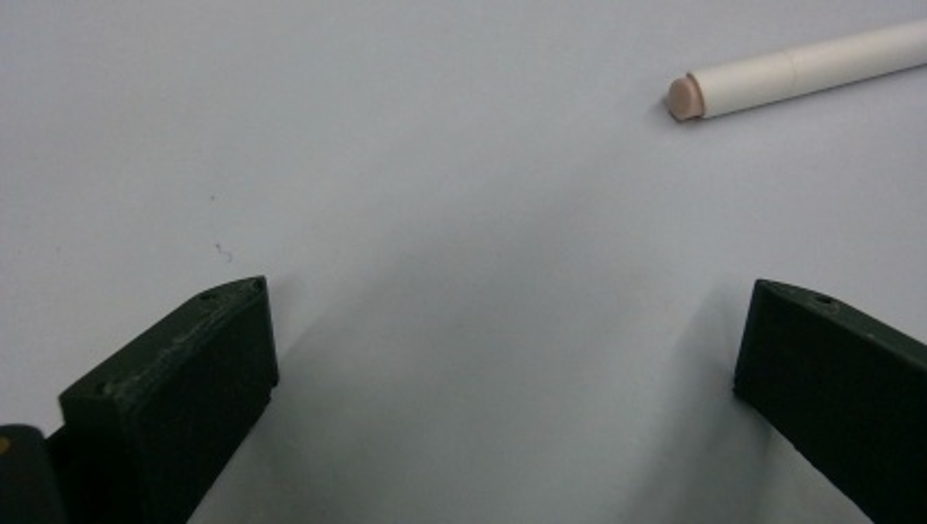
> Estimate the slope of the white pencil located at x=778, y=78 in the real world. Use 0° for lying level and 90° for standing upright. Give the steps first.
Ends: right x=926, y=43; left x=667, y=103
Axis, left to right (right, down, forward): [0.96, -0.25, 0.12]
Up: [0.00, -0.44, -0.90]
Result: 0 degrees
